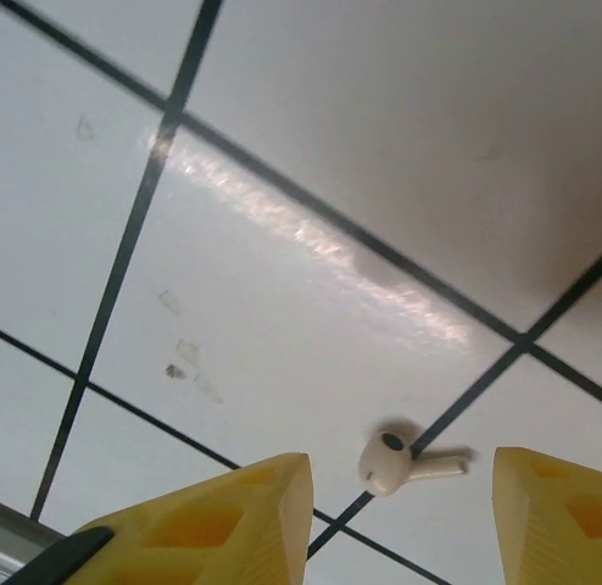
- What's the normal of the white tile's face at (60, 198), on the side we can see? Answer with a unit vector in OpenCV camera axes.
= (-0.32, 0.47, -0.82)
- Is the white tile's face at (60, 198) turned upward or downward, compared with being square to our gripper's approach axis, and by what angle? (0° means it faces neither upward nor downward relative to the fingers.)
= 3° downward
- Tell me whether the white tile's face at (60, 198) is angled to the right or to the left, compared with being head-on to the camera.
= to the left
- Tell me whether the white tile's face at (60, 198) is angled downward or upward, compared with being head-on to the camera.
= downward
